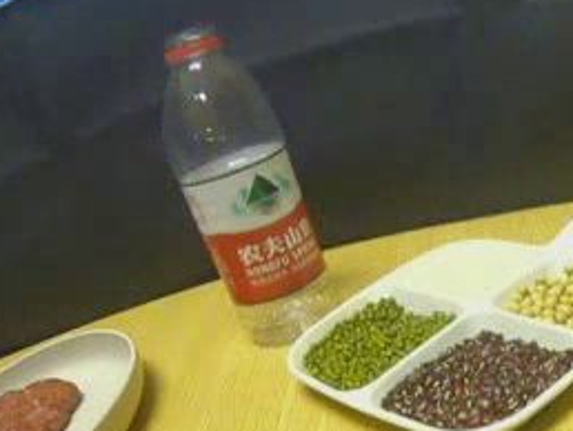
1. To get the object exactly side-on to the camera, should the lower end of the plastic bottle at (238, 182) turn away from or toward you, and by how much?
Turn it 6° toward me.
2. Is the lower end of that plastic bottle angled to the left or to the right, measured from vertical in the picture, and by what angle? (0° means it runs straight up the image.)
21° right.
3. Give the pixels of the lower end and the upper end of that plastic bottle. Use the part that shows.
(302, 337) and (183, 30)
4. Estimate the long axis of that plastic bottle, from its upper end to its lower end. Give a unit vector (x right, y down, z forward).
[0.33, 0.93, 0.17]
